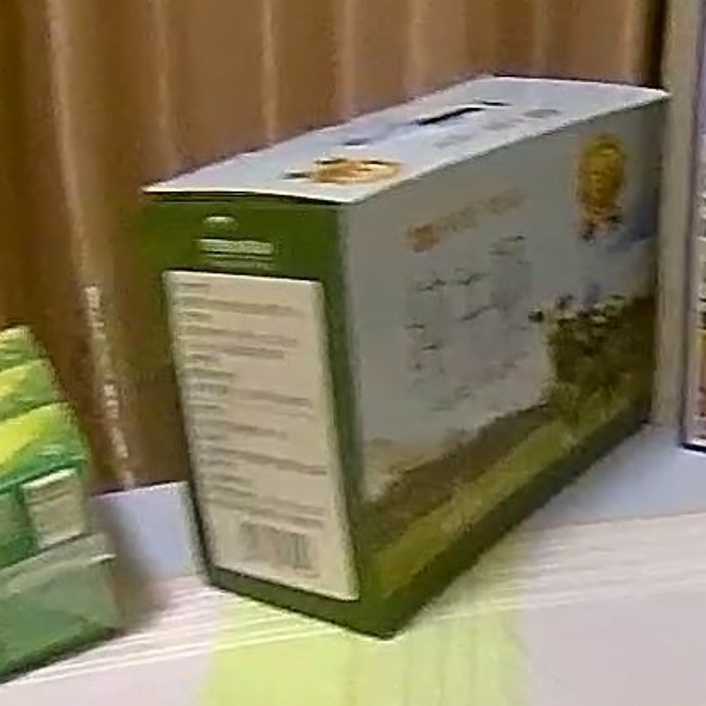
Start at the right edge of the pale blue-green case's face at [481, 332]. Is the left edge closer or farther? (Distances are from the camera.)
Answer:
closer
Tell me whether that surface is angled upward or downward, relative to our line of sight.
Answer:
down
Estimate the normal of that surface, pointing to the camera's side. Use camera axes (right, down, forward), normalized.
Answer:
[0.76, 0.13, -0.64]
